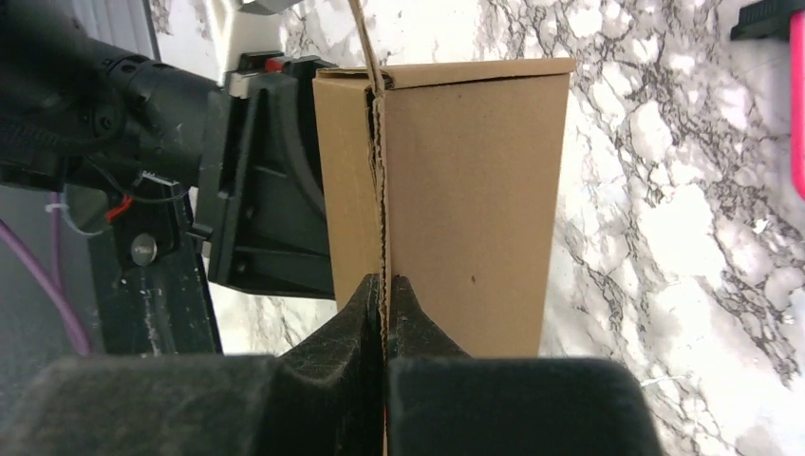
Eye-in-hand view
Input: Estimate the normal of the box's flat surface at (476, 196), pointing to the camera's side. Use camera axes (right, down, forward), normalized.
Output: [0.61, 0.23, -0.76]
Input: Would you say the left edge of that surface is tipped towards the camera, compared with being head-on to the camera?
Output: yes
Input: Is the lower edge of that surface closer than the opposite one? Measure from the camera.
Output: no
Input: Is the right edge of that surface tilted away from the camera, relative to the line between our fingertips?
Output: yes
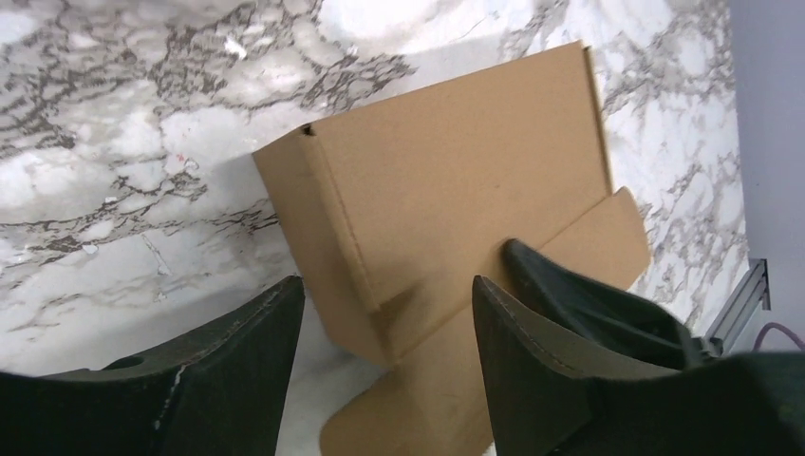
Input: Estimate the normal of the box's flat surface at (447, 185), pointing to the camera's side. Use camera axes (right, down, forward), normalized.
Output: [0.59, 0.00, -0.80]
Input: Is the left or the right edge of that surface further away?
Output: right
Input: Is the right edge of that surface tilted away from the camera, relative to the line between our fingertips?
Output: yes
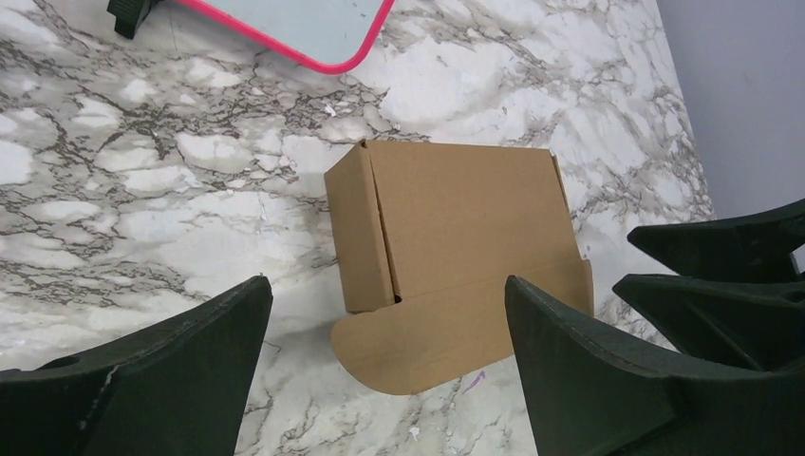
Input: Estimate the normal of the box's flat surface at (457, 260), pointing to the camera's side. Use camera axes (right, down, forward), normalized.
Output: [0.54, -0.23, -0.81]
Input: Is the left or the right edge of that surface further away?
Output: right
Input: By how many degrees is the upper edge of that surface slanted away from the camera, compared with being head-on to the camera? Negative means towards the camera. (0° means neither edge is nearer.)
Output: 13
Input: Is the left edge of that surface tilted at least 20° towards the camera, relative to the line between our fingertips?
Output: yes
